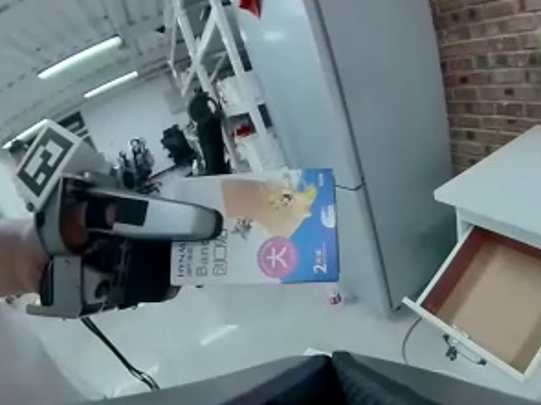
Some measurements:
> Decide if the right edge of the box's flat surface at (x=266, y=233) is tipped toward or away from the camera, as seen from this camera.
Toward the camera.
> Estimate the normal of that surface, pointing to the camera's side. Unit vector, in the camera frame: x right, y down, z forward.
[-0.18, -0.23, -0.96]
